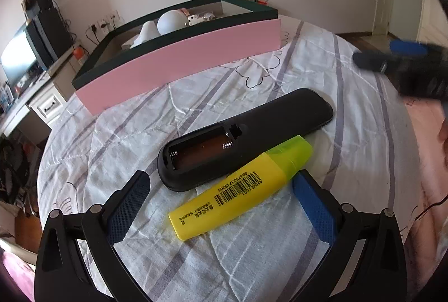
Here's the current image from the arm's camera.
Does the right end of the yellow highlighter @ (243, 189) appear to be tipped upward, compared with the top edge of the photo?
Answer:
Yes.
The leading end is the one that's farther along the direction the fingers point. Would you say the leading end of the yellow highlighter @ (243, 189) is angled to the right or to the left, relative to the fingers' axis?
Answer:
To the right.
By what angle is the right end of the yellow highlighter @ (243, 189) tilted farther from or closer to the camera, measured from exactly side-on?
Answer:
8 degrees farther from the camera.
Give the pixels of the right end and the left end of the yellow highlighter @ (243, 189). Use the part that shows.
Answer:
(306, 140) and (174, 230)
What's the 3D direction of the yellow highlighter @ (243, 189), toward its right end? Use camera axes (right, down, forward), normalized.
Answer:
x=0.83, y=-0.53, z=0.15
